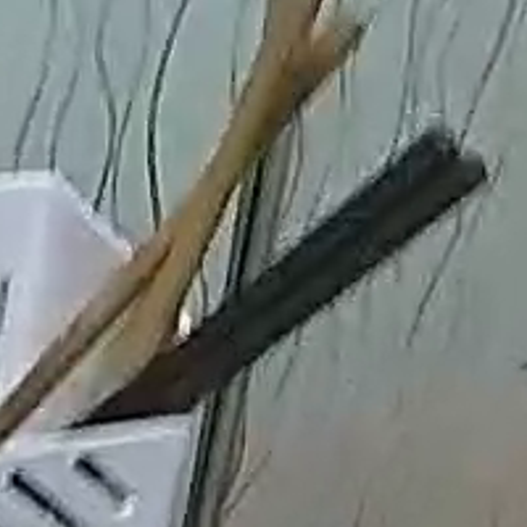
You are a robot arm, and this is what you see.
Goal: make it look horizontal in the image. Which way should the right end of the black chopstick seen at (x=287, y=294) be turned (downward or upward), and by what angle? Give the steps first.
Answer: Ends: right (x=470, y=146); left (x=99, y=439)
Result: turn it 38° downward
